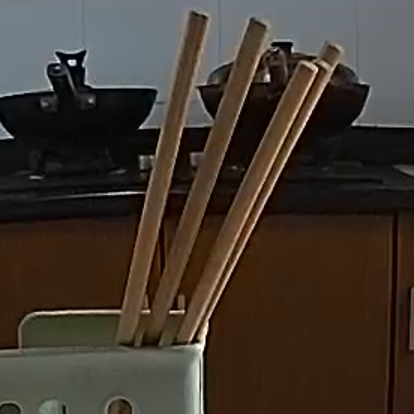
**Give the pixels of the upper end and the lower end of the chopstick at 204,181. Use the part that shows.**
261,20 and 149,345

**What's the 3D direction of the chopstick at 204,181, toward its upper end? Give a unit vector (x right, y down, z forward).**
x=0.29, y=-0.87, z=-0.39

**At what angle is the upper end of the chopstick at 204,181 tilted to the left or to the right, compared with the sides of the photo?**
right by 19°

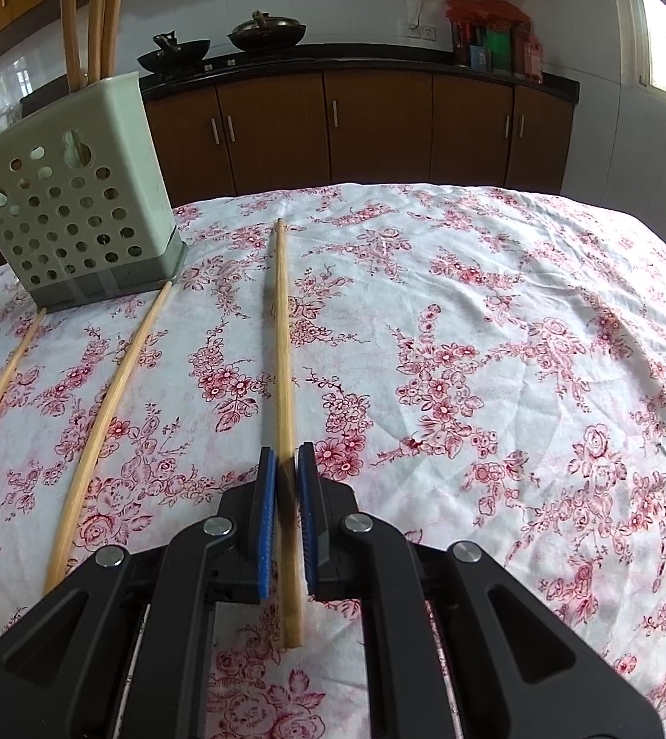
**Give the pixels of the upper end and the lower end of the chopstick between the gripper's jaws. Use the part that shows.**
280,218 and 291,648

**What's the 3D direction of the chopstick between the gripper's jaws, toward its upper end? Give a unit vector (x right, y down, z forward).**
x=-0.11, y=-0.75, z=0.66

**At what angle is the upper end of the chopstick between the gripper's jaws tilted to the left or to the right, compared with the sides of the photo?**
left by 1°

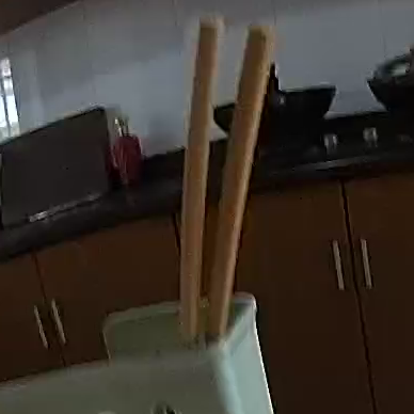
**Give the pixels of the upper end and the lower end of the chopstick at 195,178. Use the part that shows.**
212,17 and 190,343

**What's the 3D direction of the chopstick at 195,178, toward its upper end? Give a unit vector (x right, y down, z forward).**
x=0.03, y=-0.90, z=-0.43

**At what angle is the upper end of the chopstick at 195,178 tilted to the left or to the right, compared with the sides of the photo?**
right by 4°

